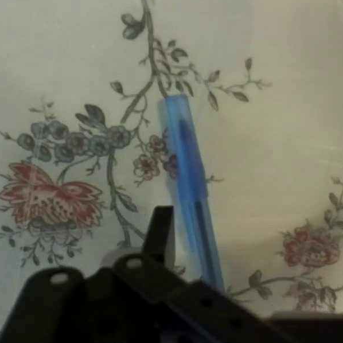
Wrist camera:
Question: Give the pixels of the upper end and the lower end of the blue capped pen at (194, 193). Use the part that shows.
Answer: (176, 95) and (212, 294)

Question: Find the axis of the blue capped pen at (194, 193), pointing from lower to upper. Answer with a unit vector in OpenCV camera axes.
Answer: (-0.18, -0.94, -0.29)

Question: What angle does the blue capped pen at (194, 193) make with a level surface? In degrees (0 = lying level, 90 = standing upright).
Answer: 2 degrees.

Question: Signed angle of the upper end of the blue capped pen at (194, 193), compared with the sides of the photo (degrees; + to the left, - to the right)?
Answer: 10

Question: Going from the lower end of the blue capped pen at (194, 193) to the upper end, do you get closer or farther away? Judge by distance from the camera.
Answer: Closer.

